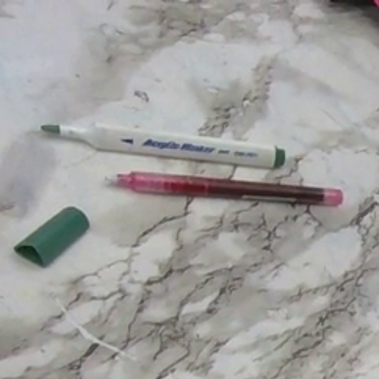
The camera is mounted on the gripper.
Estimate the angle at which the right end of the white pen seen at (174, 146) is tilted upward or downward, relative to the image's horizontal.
downward by 7°
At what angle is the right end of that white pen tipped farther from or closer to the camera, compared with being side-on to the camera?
farther from the camera by 17°
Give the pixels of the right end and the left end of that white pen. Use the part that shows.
(285, 159) and (41, 129)
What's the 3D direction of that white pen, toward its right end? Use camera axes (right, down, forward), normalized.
(0.96, 0.02, 0.29)
